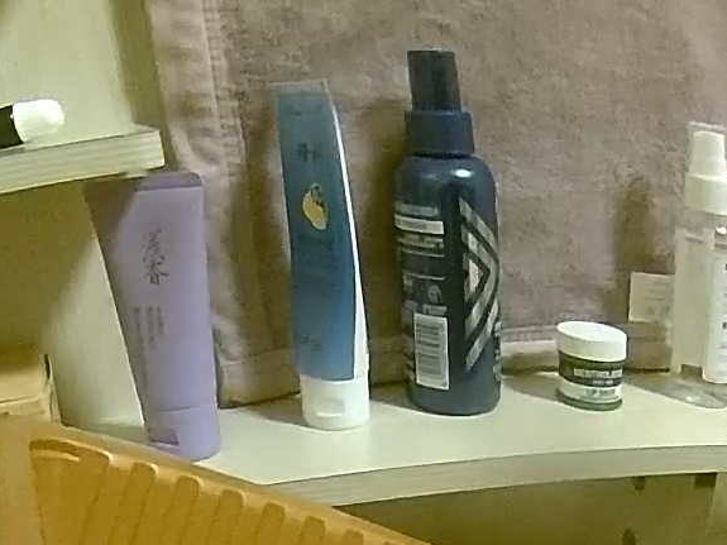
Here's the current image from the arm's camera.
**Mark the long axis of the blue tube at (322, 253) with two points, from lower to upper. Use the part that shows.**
(335, 428) and (302, 82)

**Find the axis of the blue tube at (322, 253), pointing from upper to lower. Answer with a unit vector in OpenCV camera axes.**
(0.04, 0.99, 0.12)

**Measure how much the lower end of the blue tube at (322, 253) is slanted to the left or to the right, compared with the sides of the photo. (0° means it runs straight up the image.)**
To the right by 5 degrees.

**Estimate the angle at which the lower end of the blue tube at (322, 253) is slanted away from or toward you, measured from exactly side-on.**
Away from me by 6 degrees.

